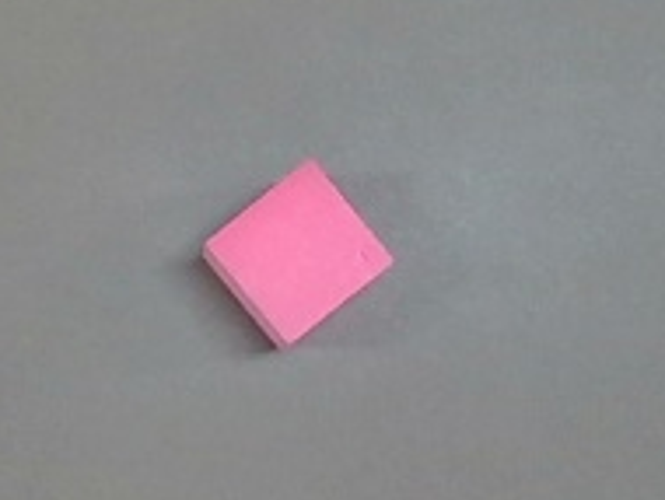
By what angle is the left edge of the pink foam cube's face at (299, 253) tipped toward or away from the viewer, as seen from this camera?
5° toward
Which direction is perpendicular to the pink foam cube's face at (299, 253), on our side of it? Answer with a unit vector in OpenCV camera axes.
[0.12, -0.11, -0.99]
